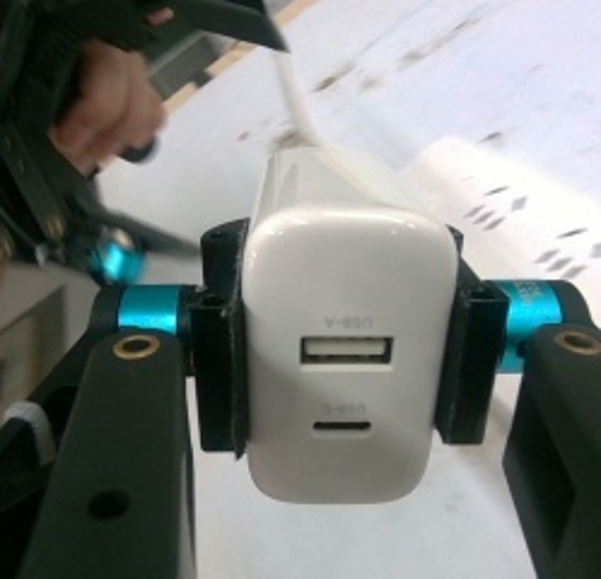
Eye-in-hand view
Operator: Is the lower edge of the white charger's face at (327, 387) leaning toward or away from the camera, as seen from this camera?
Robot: Away from the camera
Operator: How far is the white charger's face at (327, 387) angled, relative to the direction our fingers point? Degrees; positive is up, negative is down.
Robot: -4
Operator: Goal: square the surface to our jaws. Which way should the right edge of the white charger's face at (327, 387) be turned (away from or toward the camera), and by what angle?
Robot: Turn it away from the camera by 2°
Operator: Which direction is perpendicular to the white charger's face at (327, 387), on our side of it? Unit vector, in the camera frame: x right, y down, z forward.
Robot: (0.00, 0.37, -0.93)
